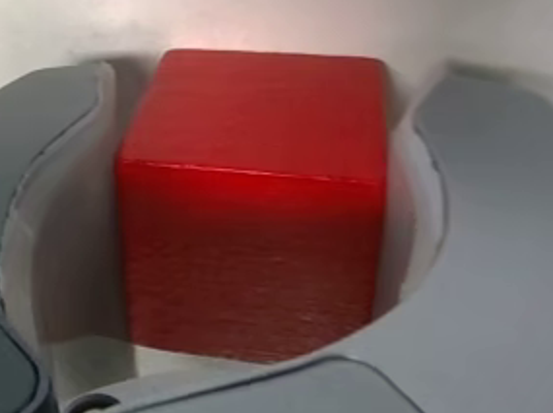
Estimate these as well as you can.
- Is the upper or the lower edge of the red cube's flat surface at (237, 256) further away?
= Lower
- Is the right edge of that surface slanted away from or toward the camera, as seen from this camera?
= Toward
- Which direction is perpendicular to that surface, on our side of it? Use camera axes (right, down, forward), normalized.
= [-0.12, 0.58, -0.81]
